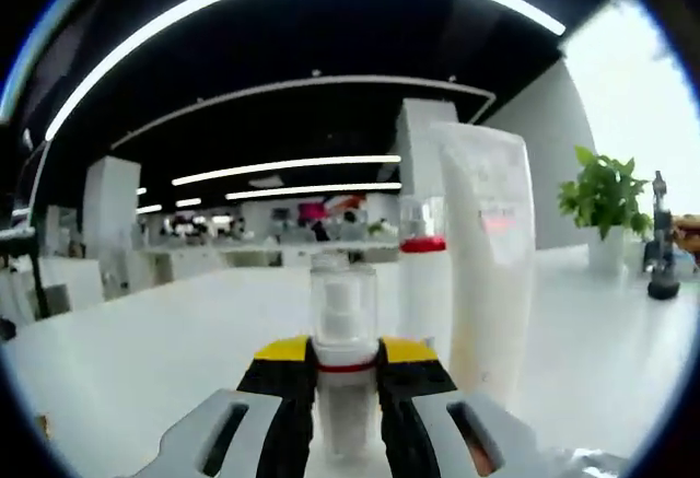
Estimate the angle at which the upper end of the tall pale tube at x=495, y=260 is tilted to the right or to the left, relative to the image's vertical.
to the left by 1°
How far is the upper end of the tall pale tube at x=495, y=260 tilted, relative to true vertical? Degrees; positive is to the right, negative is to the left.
-2
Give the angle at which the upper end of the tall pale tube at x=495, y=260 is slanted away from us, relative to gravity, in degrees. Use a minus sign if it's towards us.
1
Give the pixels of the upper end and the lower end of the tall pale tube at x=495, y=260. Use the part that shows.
x=473, y=115 and x=477, y=405
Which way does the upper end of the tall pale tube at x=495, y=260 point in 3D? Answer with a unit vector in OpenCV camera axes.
[-0.06, -1.00, 0.01]
